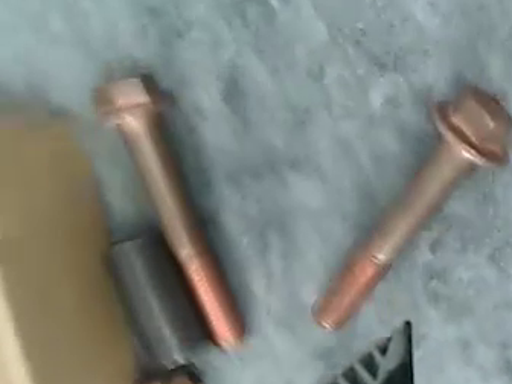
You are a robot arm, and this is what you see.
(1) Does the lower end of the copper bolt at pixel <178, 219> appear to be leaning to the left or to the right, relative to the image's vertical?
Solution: to the right
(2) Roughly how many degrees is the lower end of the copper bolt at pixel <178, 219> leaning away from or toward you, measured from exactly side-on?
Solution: away from me by 5°
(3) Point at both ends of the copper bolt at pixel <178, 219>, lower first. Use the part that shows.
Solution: <233, 347> and <119, 80>
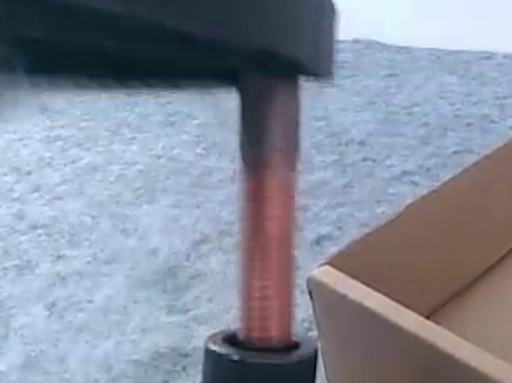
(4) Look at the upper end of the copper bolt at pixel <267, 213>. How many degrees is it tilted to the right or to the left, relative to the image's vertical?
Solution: to the right by 1°
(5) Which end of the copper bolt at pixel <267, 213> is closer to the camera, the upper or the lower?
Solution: the upper end
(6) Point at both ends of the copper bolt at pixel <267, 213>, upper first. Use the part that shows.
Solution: <271, 76> and <264, 347>
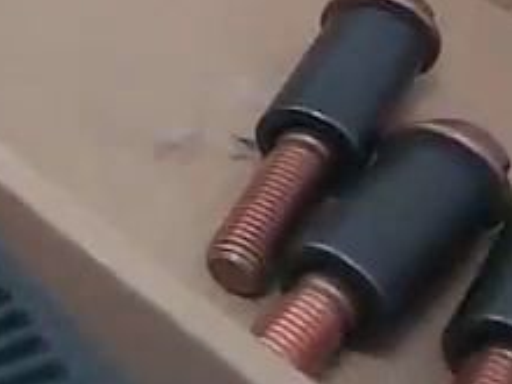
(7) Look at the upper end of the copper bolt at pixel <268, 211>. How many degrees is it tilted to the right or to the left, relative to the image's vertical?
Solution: to the right by 32°
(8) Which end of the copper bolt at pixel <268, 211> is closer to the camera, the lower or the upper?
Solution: the lower end
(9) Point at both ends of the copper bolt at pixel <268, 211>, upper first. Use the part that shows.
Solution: <315, 136> and <220, 286>
